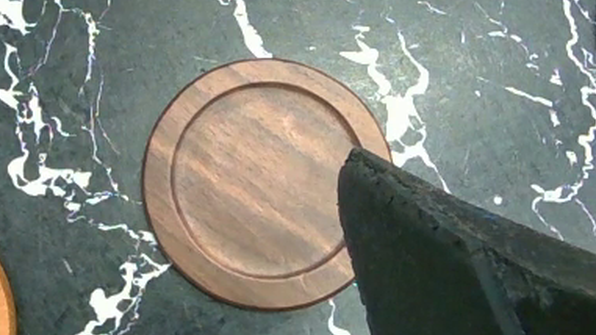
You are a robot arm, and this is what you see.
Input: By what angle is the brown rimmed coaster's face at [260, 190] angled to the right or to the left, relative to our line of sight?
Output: right by 6°
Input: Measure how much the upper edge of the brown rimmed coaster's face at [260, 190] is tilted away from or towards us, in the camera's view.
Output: away by 5°
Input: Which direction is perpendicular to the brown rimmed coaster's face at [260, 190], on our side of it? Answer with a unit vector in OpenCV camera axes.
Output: (0.15, -0.13, -0.98)
